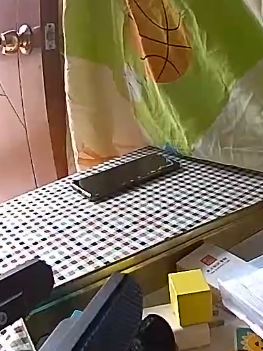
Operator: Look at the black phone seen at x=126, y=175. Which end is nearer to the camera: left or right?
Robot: Left.
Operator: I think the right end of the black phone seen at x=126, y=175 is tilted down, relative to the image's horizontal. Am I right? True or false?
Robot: False.
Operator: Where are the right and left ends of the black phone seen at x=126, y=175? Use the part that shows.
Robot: x=177, y=157 and x=76, y=194
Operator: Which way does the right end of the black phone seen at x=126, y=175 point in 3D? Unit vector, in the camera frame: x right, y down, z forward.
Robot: [0.84, -0.30, 0.45]
